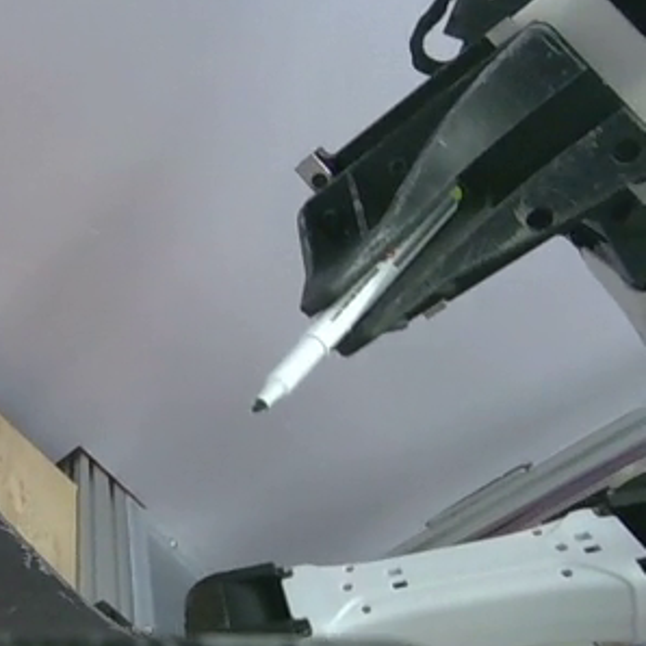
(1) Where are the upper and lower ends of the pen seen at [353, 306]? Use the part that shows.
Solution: [464, 192] and [252, 410]
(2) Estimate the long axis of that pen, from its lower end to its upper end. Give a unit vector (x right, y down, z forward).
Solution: x=0.51, y=-0.55, z=0.66
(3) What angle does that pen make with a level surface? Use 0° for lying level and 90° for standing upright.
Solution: 43°.
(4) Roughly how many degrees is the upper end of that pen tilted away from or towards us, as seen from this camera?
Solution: 45° away from us.
